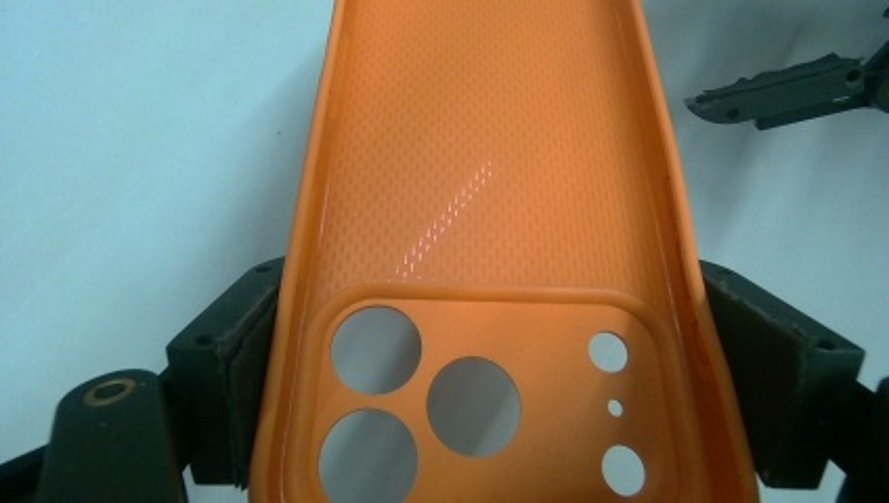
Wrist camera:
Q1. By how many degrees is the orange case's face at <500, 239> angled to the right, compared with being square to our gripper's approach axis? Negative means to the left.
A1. 2

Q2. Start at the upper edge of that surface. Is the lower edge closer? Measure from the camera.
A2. yes

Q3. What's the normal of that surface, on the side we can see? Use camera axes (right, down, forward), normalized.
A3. x=0.03, y=-0.40, z=-0.92

